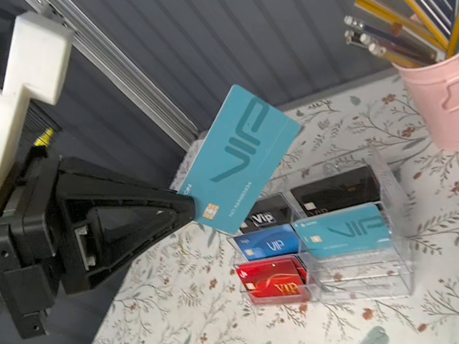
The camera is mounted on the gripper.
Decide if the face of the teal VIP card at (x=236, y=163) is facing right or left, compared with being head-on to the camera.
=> right
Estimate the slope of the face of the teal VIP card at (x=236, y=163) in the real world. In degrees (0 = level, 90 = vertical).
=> 88 deg
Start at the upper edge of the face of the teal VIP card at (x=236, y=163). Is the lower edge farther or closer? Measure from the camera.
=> farther
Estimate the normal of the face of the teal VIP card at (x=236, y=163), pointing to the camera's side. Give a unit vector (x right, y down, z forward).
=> [0.22, 0.44, -0.87]
